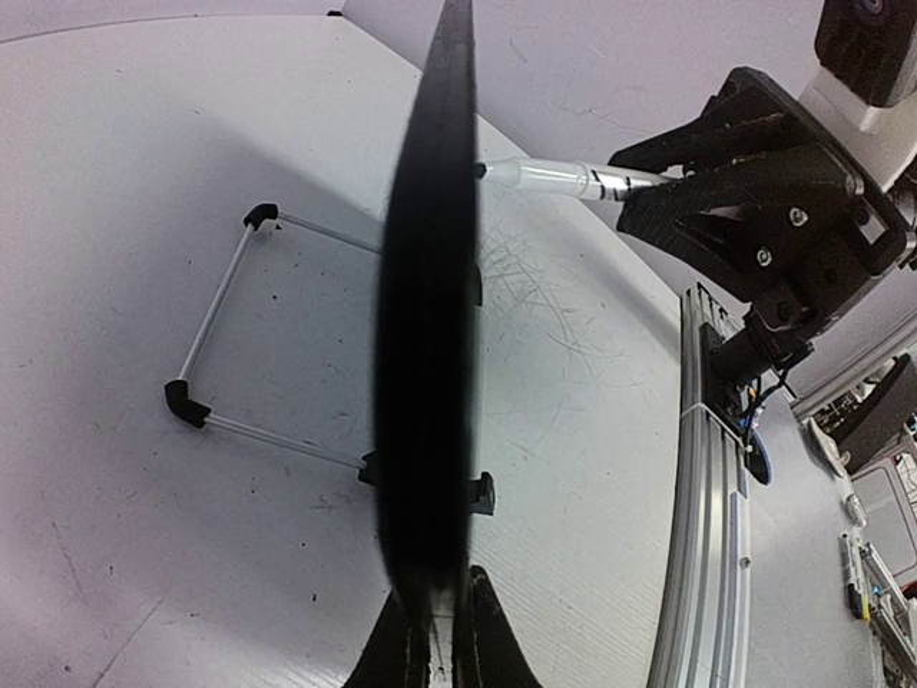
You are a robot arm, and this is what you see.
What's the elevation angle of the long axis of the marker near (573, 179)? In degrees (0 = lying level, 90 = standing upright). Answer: 20°
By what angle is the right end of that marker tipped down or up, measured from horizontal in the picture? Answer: 4° down
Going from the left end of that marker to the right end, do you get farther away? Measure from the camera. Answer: yes
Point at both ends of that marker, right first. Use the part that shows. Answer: (672, 187) and (474, 175)
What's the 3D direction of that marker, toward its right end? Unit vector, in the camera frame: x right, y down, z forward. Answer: (0.93, -0.11, 0.35)
